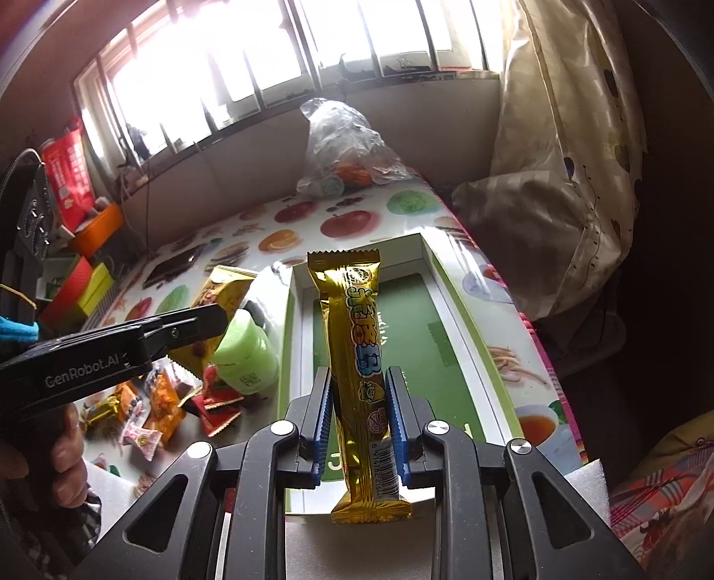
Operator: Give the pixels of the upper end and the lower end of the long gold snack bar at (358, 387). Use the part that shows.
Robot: (341, 249) and (375, 523)
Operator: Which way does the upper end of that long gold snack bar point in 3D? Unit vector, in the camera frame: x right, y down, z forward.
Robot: [-0.12, -0.93, 0.34]
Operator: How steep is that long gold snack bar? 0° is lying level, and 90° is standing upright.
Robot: 30°
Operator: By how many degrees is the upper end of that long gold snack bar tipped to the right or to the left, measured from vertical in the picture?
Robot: left by 7°
